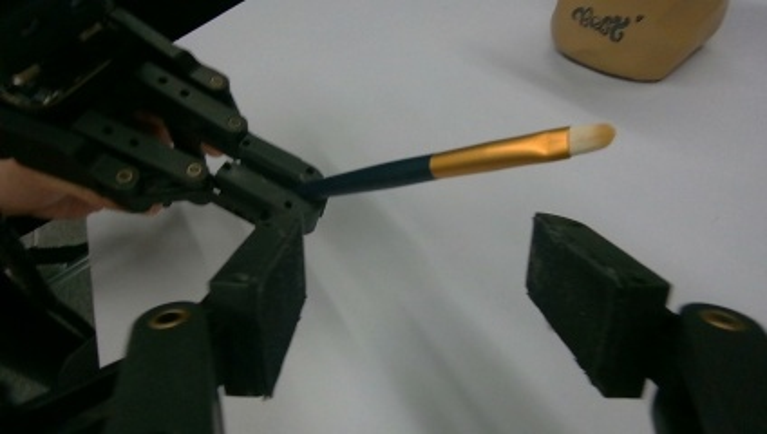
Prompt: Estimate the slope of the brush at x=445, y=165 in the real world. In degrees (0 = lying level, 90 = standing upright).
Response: 21°.

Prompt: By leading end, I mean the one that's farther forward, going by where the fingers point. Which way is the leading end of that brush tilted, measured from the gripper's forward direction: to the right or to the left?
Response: Left.

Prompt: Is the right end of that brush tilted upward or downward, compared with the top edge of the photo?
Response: Up.

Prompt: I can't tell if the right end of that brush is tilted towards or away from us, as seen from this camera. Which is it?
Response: Towards.

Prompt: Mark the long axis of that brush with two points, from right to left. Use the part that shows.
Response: x=614, y=132 and x=297, y=193

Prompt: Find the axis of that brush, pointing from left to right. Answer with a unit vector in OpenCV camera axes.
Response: (0.75, -0.08, -0.66)

